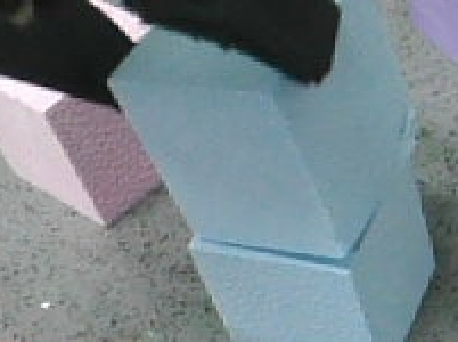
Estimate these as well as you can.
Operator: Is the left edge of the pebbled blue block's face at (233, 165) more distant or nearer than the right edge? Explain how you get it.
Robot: Normal (right, down, forward): [-0.47, 0.68, -0.56]
Result: More distant.
